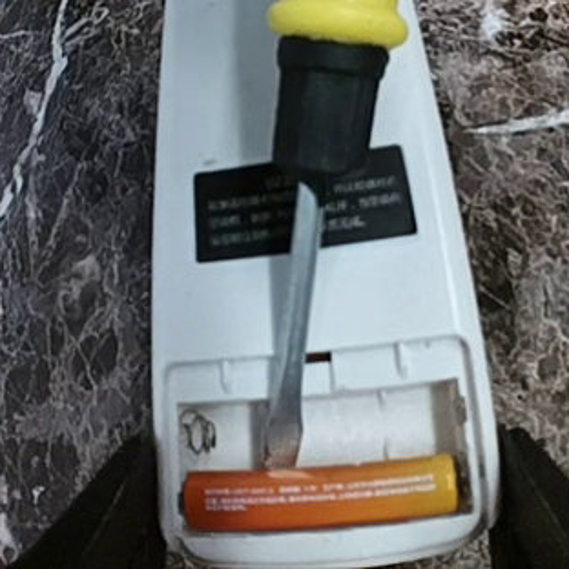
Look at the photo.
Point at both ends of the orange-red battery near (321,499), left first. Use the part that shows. (183,503) and (458,483)
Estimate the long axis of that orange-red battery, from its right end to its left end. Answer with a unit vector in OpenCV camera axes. x=-0.99, y=0.09, z=0.11
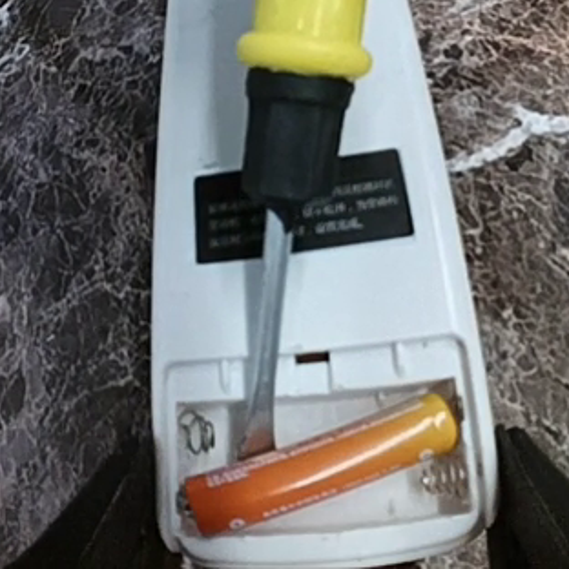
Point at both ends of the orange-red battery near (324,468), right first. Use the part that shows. (453,413) and (190,514)
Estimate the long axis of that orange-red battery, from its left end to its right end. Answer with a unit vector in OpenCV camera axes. x=0.94, y=-0.35, z=0.05
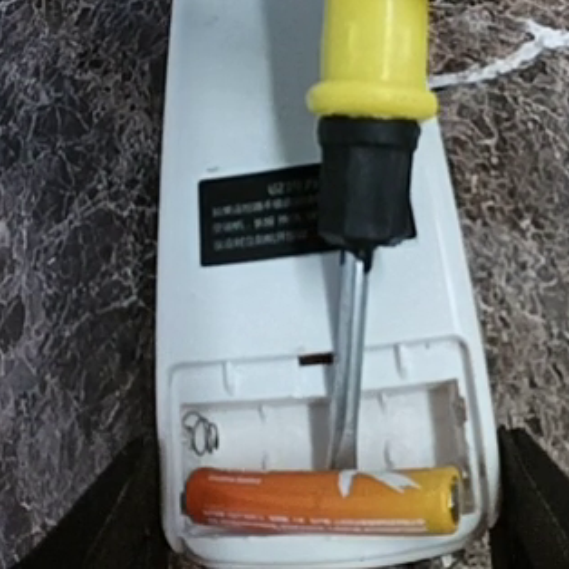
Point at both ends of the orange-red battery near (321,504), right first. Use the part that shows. (459,502) and (183,496)
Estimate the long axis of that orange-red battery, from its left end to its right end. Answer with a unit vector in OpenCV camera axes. x=0.97, y=-0.03, z=-0.22
